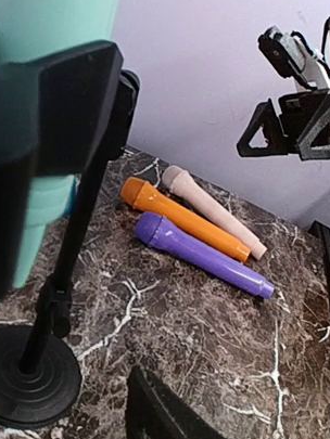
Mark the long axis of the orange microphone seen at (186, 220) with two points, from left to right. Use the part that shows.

(124, 184) and (248, 257)

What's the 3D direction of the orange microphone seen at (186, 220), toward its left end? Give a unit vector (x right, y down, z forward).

[-0.86, -0.50, -0.05]

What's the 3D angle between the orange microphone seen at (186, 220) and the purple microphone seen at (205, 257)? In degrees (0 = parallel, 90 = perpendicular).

4°.

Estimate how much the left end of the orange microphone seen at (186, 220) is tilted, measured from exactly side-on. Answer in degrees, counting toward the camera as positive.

6

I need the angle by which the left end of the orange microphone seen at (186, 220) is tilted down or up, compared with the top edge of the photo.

31° up.

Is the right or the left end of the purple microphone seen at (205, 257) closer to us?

The left end.

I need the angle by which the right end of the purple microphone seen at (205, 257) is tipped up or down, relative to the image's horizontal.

29° down.

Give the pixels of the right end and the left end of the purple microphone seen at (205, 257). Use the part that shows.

(271, 294) and (138, 221)

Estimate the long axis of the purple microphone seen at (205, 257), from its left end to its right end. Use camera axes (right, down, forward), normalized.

[0.88, 0.46, 0.10]

